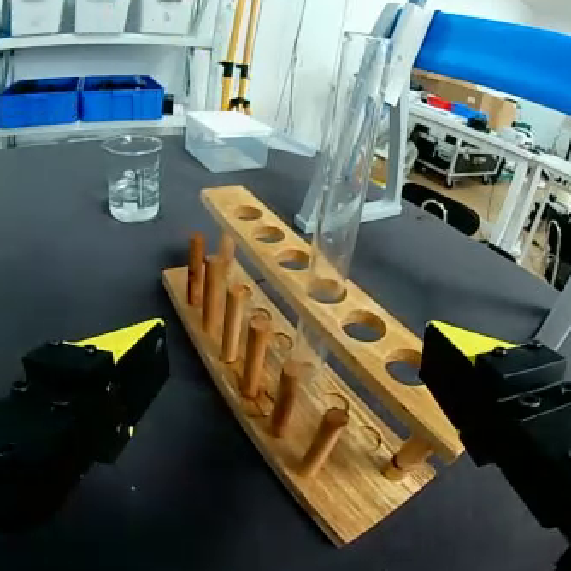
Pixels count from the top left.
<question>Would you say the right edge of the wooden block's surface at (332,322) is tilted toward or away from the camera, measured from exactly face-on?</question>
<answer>away</answer>
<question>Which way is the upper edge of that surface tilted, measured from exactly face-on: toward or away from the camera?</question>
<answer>away</answer>
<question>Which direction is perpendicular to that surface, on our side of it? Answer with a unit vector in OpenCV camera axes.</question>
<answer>(0.10, -0.77, -0.63)</answer>
